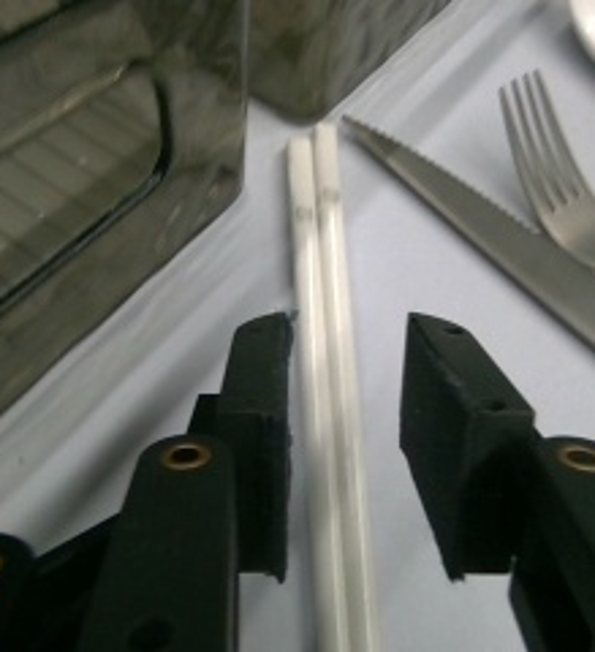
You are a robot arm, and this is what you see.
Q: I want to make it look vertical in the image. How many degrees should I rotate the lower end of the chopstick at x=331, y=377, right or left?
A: turn it left by 4°
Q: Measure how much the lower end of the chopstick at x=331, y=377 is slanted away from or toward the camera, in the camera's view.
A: toward the camera by 27°
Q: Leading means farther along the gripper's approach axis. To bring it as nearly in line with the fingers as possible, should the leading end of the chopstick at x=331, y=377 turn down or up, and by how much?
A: turn it down by 44°
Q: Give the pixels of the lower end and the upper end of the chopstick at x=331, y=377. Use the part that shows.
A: x=349, y=651 and x=314, y=124
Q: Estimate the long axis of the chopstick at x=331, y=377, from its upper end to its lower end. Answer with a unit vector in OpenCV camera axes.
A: [0.03, 0.88, -0.46]
